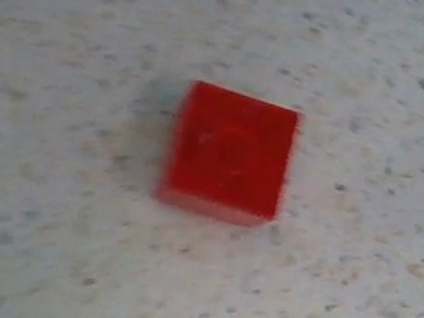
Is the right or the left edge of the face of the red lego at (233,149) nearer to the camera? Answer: left
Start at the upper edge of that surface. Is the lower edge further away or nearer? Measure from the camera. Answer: nearer
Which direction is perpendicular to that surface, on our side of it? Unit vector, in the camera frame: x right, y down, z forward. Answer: x=0.26, y=-0.21, z=-0.94
